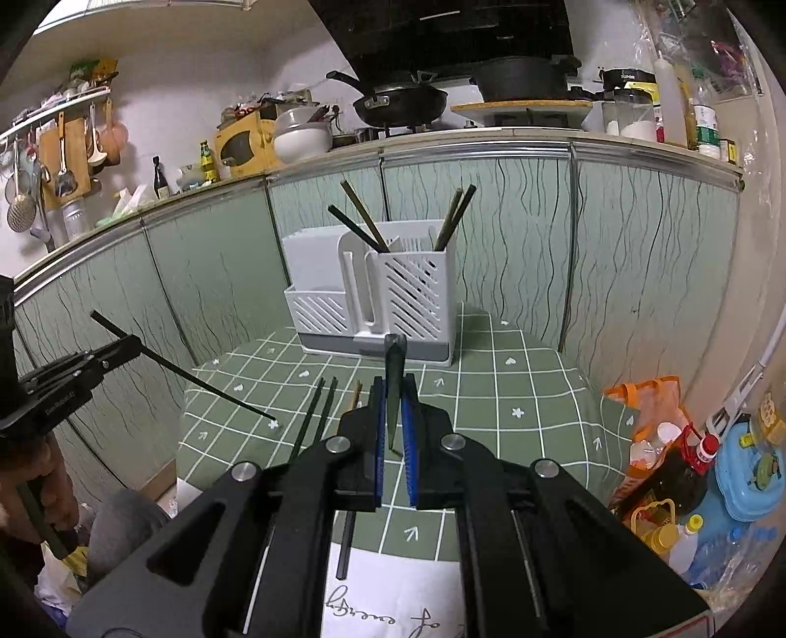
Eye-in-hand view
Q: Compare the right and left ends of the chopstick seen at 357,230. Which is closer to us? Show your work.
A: Ends: left 328,206; right 385,255
Axis, right to left (right, down, forward): x=-0.65, y=-0.48, z=-0.59
Result: Left
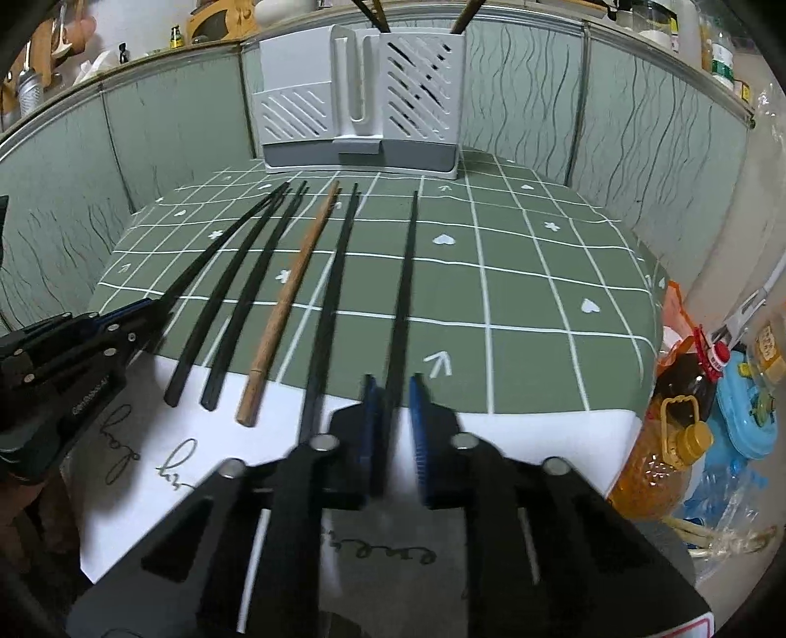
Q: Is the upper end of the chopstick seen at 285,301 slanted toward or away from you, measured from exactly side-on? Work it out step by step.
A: Ends: upper 339,182; lower 243,424
Axis, lower to upper (right, down, forward): x=0.04, y=-0.74, z=0.67
Result: Away
